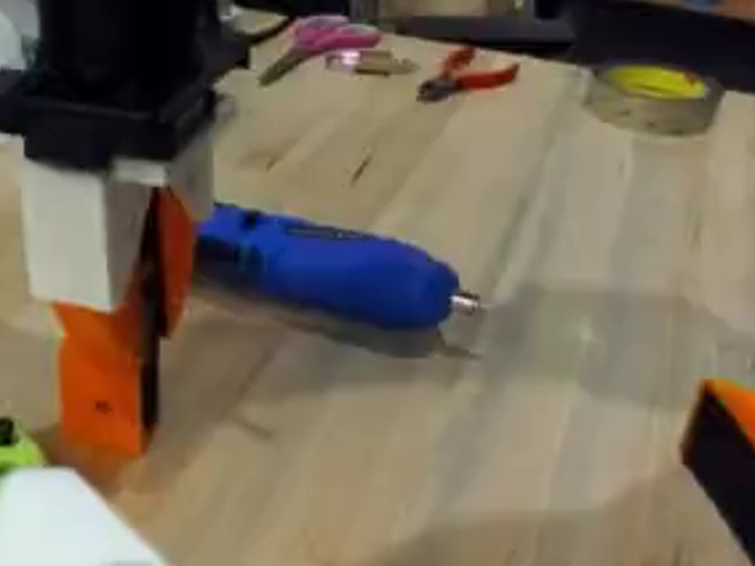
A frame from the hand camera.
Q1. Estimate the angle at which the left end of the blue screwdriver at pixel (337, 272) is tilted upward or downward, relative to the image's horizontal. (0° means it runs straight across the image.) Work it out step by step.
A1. Ends: left (196, 235); right (480, 309)
Result: 15 degrees upward.

